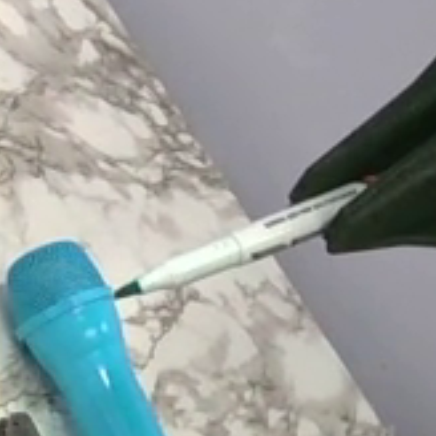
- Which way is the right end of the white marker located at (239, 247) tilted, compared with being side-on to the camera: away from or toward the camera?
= away
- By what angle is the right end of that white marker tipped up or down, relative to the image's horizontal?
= 23 degrees up
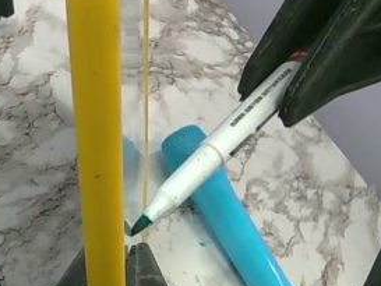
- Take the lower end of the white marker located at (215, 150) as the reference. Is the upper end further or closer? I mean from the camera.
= further
